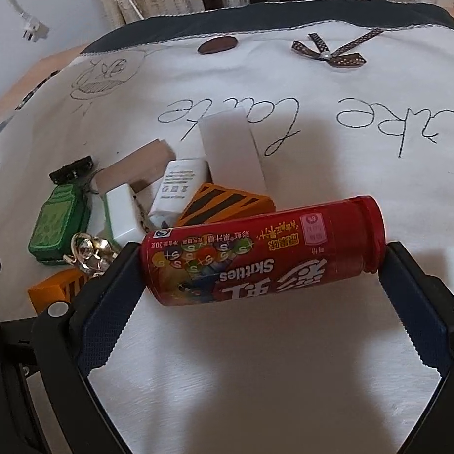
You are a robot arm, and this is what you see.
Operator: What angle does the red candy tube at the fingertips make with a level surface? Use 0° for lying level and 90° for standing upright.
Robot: 6 deg.
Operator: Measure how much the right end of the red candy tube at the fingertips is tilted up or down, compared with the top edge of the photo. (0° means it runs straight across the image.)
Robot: 12 deg up.
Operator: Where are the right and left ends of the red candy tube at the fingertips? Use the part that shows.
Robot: (384, 225) and (143, 276)
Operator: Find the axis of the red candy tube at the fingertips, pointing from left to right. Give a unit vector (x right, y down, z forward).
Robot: [0.97, -0.20, -0.11]
